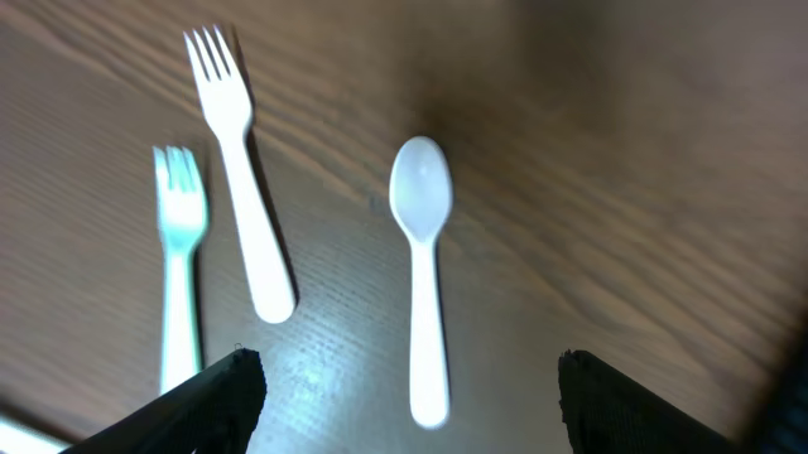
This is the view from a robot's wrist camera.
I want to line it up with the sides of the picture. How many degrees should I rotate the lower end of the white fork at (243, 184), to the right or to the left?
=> Turn it 15° left.
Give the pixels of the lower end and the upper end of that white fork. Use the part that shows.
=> (280, 322) and (203, 28)
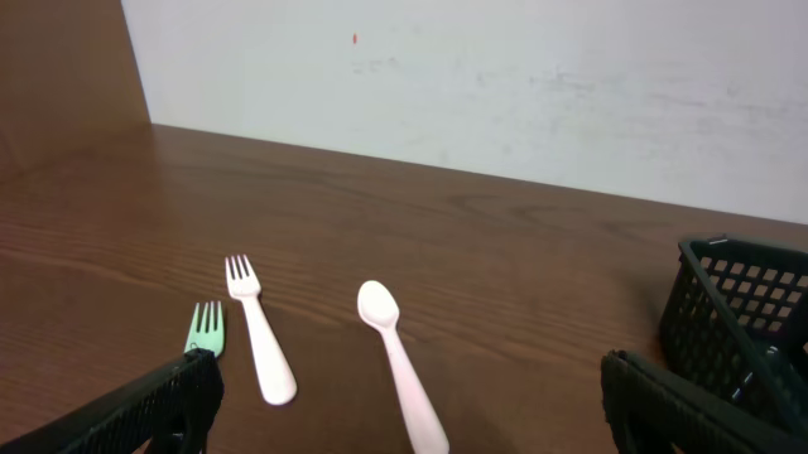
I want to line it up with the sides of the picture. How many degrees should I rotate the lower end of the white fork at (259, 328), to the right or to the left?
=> Turn it 19° left.
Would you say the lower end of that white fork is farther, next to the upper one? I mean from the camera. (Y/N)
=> N
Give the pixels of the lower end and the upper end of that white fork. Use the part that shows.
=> (284, 403) and (234, 255)
